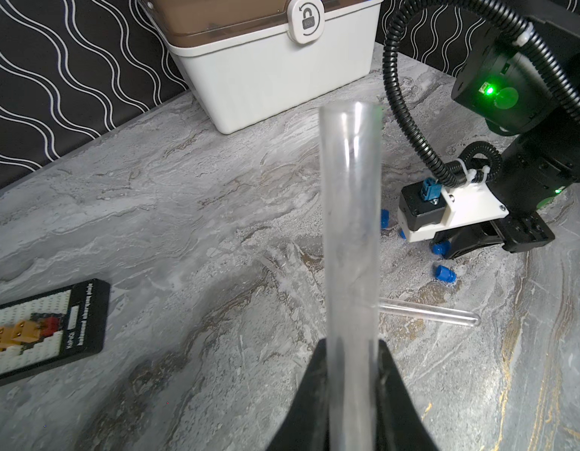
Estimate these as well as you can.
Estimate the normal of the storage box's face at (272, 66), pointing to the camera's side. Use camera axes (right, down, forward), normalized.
[0.52, 0.76, -0.39]
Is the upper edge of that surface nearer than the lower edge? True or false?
True
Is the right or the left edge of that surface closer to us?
Left
